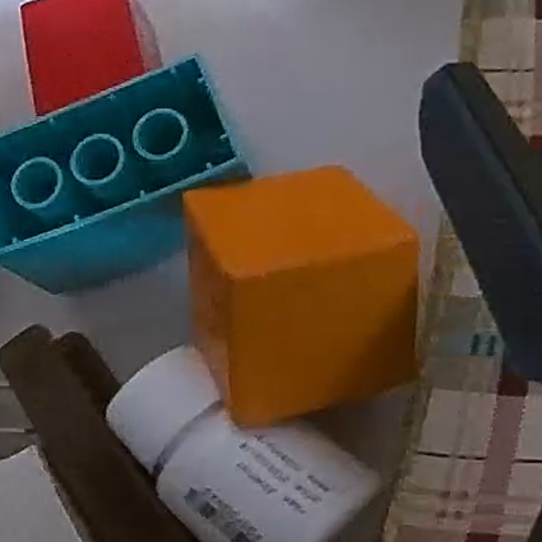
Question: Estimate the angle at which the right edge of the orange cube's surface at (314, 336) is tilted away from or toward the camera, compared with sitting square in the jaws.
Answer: 7° away from the camera

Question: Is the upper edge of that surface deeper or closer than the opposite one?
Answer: Closer

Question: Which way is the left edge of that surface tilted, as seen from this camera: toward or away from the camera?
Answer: Toward the camera

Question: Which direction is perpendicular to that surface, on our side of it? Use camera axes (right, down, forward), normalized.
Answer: [0.24, 0.51, -0.83]

